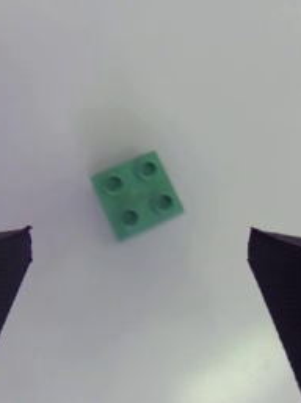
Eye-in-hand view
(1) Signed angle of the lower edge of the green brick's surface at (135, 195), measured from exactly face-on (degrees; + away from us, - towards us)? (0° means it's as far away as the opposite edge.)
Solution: -9
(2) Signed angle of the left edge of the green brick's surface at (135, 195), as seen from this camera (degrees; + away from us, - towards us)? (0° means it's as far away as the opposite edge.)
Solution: -4
